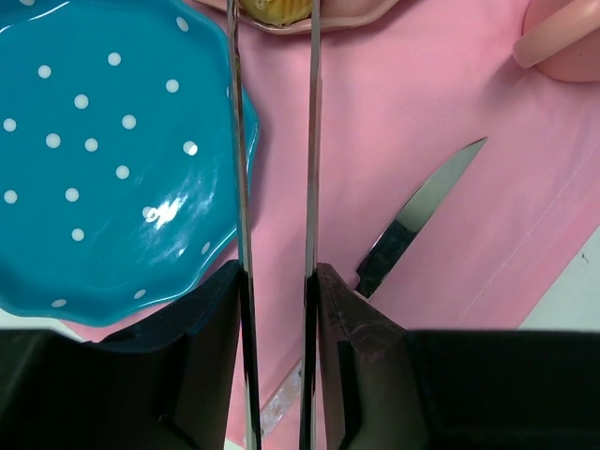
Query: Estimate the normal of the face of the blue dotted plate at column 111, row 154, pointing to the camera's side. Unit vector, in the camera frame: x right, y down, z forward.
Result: [0.01, 0.04, -1.00]
